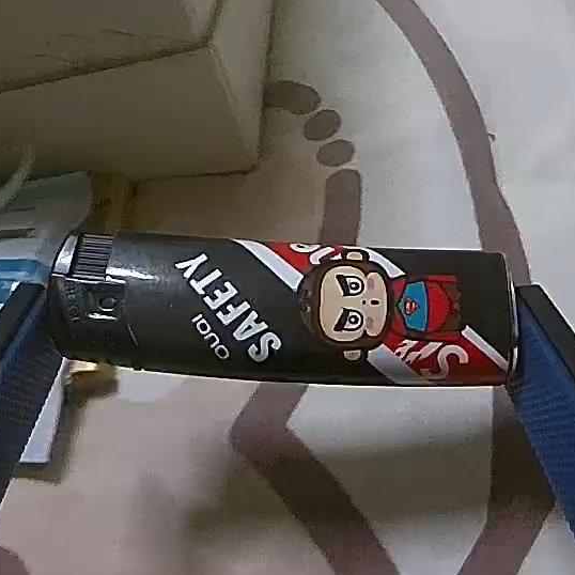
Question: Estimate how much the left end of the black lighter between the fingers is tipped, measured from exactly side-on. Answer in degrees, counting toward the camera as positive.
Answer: -2

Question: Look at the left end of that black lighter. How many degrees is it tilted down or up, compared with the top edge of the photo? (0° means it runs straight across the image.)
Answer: 3 degrees up

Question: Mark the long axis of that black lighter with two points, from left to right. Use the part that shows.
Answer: (45,293) and (518,321)

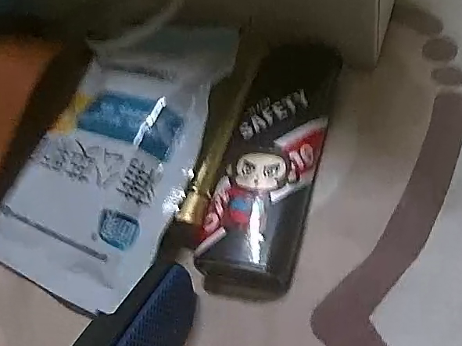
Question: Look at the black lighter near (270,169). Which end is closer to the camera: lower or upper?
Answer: lower

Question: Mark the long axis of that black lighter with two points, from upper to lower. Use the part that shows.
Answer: (308,41) and (239,299)

